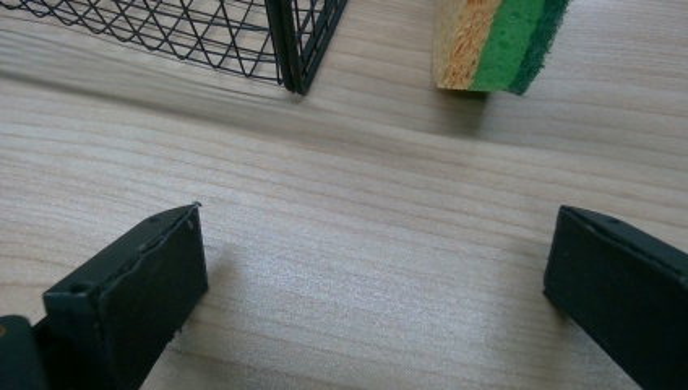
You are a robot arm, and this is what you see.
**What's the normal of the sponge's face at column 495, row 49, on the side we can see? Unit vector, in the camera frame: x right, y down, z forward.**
(-0.18, 0.69, -0.70)

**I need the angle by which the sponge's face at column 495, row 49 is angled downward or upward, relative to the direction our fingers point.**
downward by 27°

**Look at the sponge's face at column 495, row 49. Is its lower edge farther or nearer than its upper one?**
farther

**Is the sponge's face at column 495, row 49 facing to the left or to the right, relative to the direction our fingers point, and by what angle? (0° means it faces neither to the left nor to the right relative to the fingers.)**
to the left by 12°

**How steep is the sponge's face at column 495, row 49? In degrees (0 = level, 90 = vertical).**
72°

